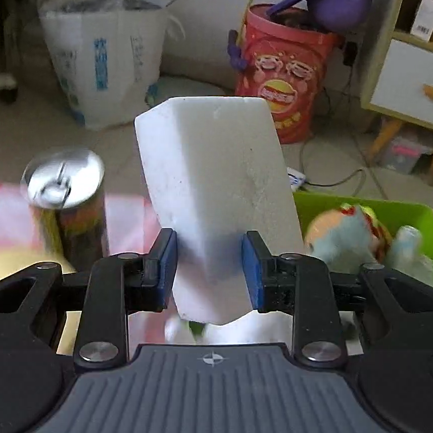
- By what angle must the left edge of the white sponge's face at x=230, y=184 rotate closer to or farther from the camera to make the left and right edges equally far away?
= Turn it farther from the camera by 37°
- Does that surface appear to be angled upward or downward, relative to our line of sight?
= Up
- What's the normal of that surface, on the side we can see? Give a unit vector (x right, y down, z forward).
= [0.56, -0.17, -0.81]
